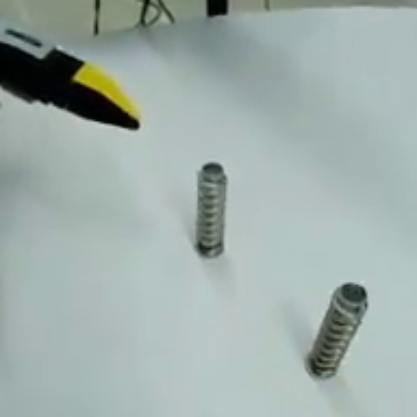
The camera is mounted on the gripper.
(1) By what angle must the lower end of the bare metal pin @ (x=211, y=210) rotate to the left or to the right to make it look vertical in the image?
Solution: turn it to the right by 3°
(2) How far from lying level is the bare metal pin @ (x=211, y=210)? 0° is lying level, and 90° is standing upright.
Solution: 88°
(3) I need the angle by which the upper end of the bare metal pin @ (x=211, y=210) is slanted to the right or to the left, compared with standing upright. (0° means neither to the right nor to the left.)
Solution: to the right by 1°
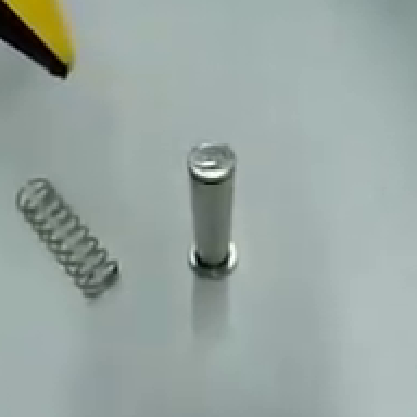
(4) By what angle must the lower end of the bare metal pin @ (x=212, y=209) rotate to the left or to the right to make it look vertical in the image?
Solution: turn it to the left by 1°
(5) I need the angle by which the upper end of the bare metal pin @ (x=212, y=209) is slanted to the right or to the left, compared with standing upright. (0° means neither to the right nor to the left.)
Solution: 0°
